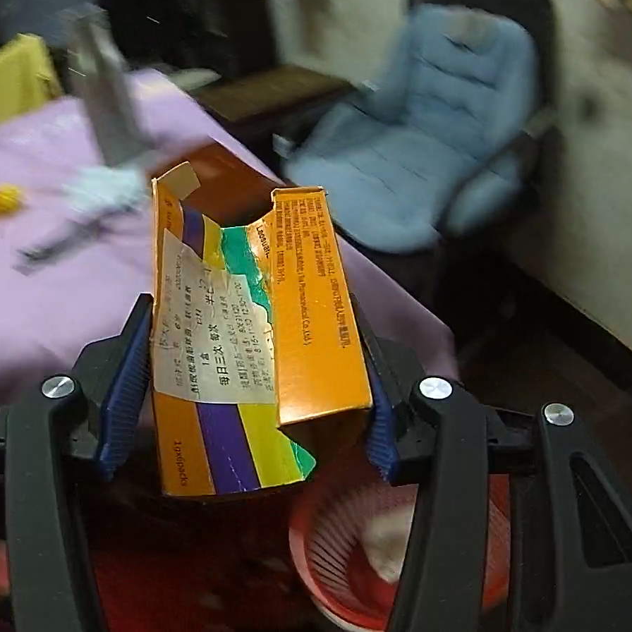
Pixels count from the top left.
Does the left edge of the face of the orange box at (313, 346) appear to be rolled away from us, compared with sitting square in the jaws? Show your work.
Normal (right, down, forward): [-0.14, -0.63, -0.77]
Line between the fingertips: [0.99, -0.02, 0.15]
Result: Yes.
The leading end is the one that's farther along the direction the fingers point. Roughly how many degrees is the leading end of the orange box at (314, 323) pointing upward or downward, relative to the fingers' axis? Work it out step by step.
Ends: upper (292, 186); lower (332, 458)
Axis, lower to upper (right, down, forward): [-0.12, -0.78, 0.62]
Fingers: [-0.14, -0.51, 0.85]
Result: 20 degrees up.
